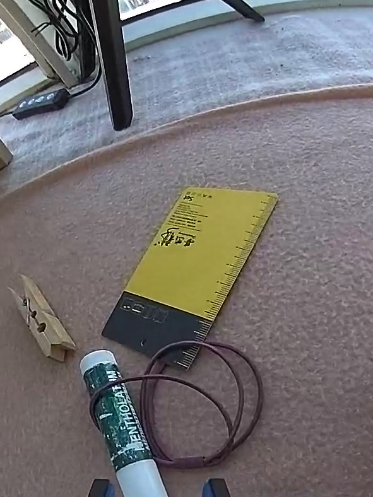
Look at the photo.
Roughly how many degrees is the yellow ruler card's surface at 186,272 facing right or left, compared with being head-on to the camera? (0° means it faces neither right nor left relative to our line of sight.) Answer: 23 degrees left.
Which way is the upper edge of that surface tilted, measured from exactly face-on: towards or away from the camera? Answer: Away.
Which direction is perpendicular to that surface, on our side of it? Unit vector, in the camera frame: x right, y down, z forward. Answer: x=-0.33, y=-0.57, z=-0.75
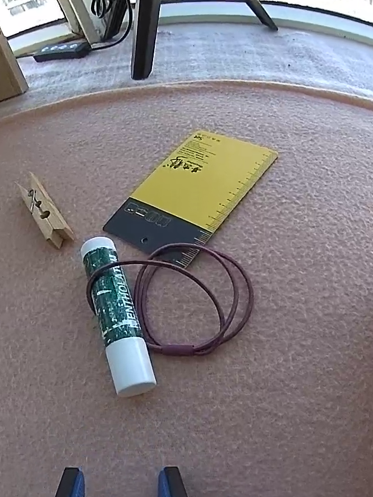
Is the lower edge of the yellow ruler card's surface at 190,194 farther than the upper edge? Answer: Nope.
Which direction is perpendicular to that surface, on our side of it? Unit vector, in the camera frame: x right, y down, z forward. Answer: x=-0.10, y=-0.57, z=-0.82
